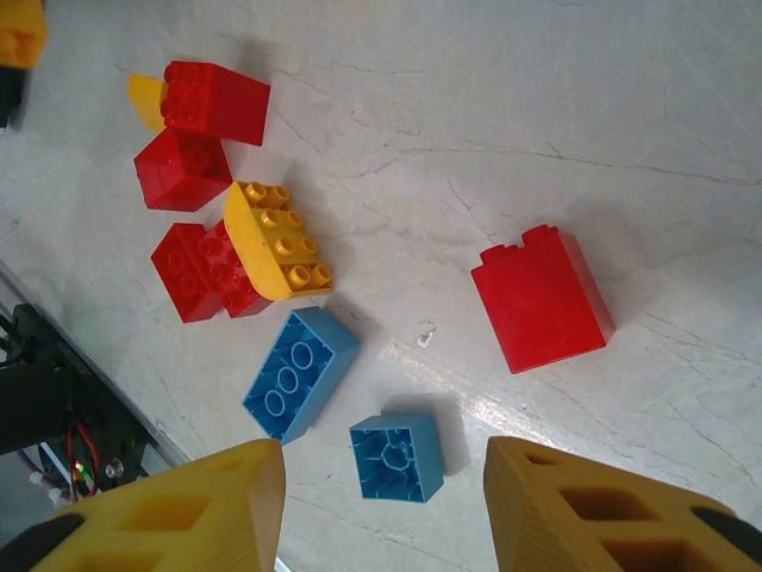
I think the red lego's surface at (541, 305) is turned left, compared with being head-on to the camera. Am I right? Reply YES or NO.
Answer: YES
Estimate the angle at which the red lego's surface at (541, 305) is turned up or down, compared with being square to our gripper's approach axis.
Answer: up by 22°
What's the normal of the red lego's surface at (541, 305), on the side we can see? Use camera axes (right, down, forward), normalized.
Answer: [-0.52, 0.06, -0.85]
